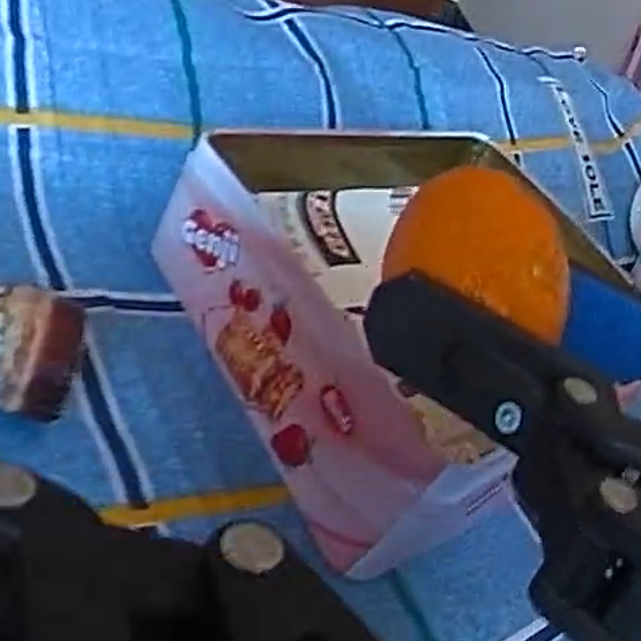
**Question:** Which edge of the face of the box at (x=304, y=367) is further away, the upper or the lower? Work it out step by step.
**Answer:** Normal (right, down, forward): (-0.67, 0.08, -0.73)
Result: The lower edge

